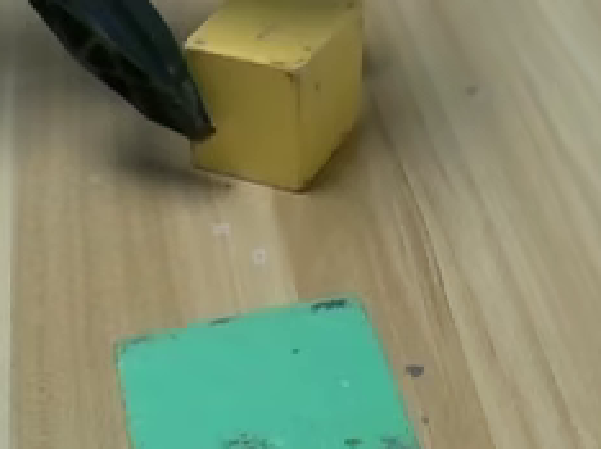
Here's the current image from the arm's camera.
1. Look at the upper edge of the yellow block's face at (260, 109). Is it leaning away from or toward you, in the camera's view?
Toward me
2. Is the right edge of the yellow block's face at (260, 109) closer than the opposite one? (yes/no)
Yes
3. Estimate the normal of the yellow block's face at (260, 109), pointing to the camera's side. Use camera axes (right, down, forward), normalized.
(-0.45, 0.61, -0.65)
